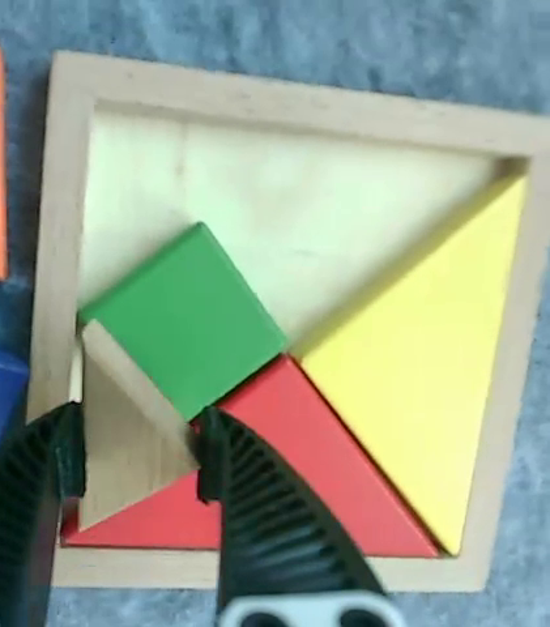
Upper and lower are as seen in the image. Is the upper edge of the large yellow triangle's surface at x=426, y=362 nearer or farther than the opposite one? Nearer
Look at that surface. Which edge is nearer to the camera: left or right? Left
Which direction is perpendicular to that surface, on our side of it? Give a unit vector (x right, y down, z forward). [0.34, 0.15, -0.93]
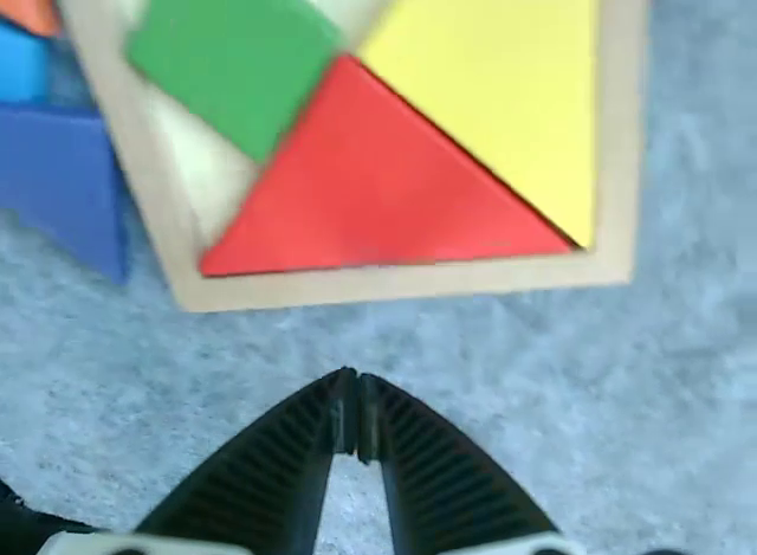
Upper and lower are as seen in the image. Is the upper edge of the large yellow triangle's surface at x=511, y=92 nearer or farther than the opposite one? Nearer
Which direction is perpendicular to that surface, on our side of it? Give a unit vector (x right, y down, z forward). [-0.08, 0.46, -0.88]
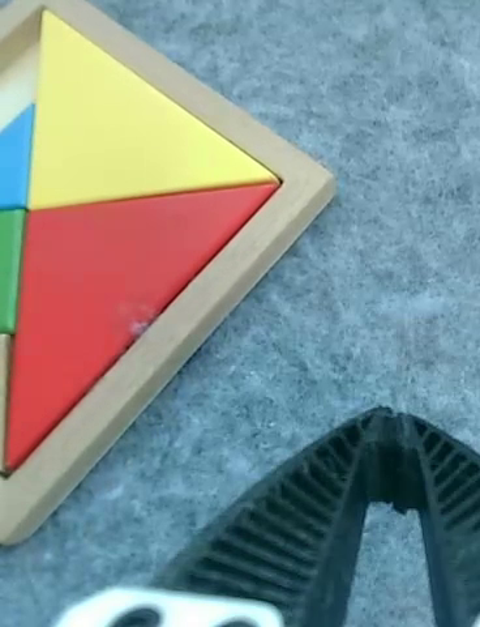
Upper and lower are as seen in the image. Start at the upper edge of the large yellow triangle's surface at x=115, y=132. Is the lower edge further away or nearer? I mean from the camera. Nearer
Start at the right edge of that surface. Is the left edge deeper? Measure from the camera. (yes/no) Yes
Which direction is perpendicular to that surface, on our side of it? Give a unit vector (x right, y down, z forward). [-0.31, -0.30, -0.90]
